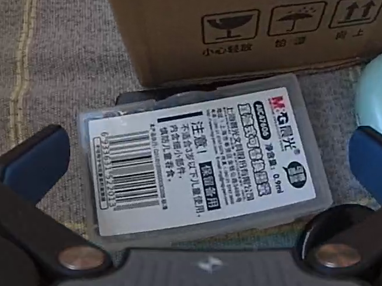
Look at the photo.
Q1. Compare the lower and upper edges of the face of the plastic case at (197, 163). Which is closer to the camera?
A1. the lower edge

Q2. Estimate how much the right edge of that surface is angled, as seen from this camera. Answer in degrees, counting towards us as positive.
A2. 3

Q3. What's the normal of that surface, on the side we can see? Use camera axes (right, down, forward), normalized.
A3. (-0.06, -0.28, -0.96)

